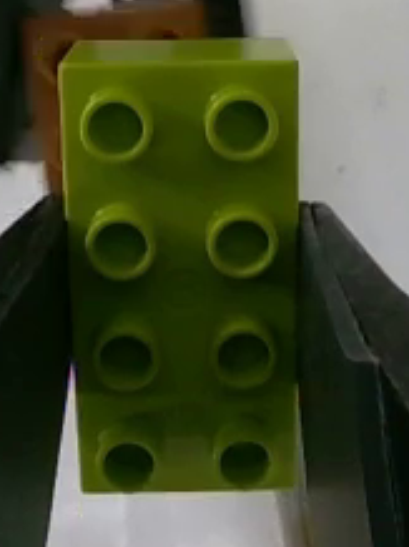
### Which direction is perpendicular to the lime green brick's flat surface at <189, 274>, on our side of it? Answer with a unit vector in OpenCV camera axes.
(0.02, 0.39, -0.92)

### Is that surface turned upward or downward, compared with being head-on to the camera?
Downward

